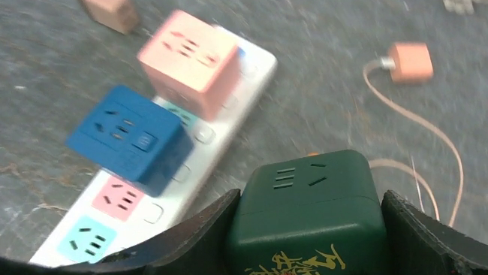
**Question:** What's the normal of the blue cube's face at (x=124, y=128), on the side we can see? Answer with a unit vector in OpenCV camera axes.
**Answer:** [-0.02, -0.37, -0.93]

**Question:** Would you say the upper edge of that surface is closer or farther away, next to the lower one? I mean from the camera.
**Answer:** Farther away.

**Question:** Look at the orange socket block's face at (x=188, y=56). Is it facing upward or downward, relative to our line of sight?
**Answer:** Up.

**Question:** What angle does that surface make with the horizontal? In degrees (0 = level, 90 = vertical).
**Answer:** 0 degrees.

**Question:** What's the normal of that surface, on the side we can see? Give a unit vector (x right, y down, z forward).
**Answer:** [-0.02, -0.35, -0.94]

